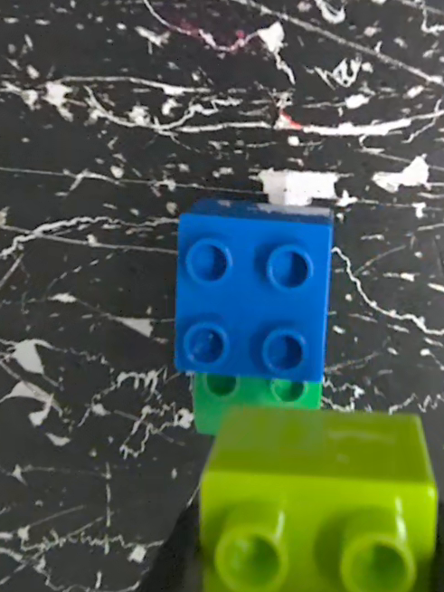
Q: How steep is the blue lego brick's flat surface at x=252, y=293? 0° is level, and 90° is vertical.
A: 2 degrees.
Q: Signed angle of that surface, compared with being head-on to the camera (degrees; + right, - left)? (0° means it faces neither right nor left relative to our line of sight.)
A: -8
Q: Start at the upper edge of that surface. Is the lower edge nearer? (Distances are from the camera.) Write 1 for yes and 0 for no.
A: 0
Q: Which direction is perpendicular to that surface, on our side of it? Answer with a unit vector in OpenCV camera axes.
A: x=-0.18, y=0.27, z=-0.94
